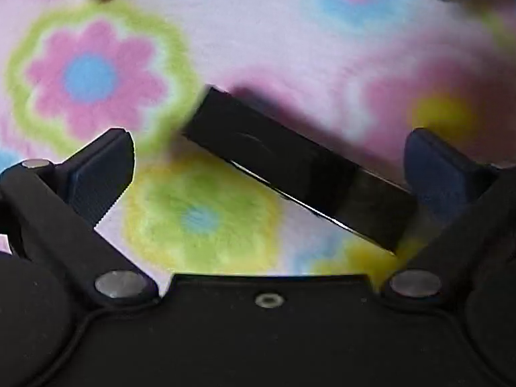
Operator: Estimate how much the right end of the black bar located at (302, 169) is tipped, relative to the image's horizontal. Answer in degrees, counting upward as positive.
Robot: -30
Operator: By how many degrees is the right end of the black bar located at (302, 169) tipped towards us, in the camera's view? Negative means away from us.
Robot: 1
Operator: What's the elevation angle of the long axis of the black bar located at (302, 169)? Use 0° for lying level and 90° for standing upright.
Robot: 6 deg
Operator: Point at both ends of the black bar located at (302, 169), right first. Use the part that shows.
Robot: (408, 228) and (197, 106)
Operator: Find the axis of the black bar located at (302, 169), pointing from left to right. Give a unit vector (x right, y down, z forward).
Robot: [0.85, 0.52, -0.07]
